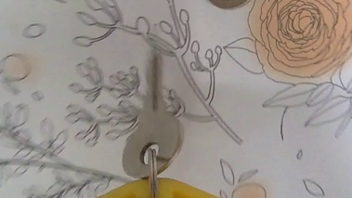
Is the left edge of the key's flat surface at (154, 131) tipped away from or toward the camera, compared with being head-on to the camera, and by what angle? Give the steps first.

Normal (right, down, forward): [0.13, 0.29, -0.95]
Result: Toward the camera by 4°.

